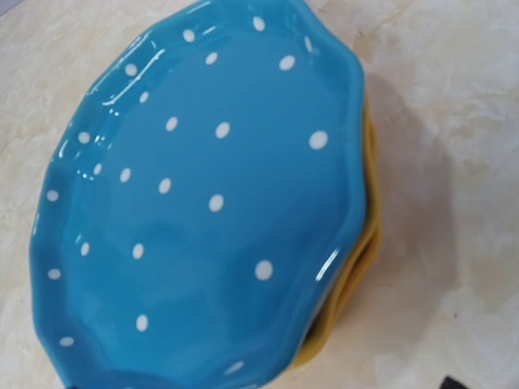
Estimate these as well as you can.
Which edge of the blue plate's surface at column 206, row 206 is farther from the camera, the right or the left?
The left edge.

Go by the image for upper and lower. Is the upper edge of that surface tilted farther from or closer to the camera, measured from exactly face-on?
Farther from the camera.

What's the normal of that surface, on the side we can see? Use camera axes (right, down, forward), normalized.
[-0.55, -0.30, -0.78]

